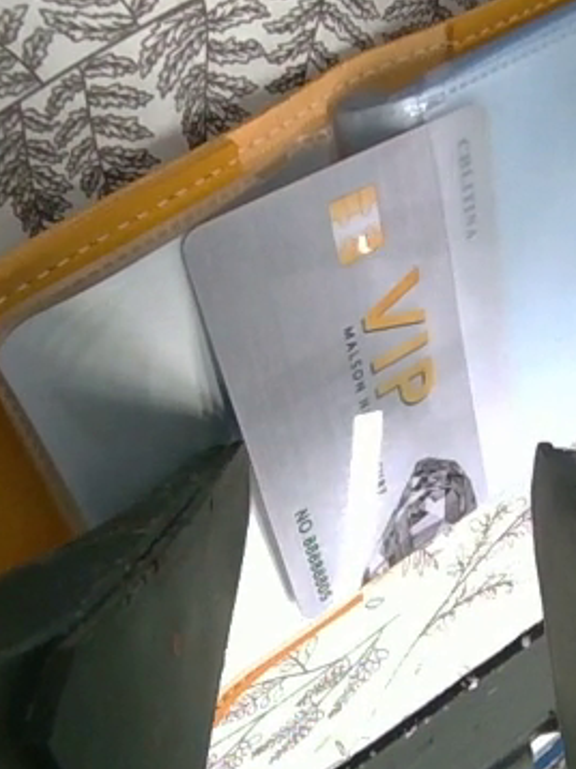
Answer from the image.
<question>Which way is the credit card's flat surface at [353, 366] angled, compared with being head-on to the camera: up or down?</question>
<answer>down</answer>
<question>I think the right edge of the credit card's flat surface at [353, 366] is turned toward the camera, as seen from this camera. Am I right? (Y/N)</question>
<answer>N</answer>
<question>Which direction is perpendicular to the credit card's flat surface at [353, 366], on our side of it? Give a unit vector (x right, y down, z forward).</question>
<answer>[0.58, 0.37, -0.73]</answer>
